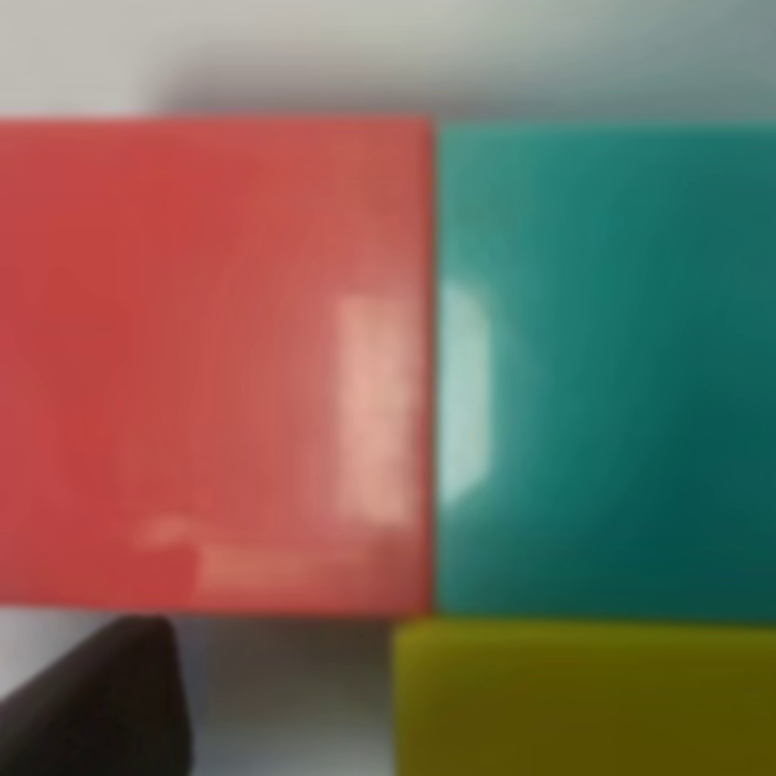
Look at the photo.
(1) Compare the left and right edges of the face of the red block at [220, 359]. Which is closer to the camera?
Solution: The right edge.
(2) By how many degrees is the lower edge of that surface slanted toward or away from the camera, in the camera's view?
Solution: 8° away from the camera.
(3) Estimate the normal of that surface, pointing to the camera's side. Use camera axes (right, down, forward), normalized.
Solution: x=-0.21, y=0.16, z=-0.97
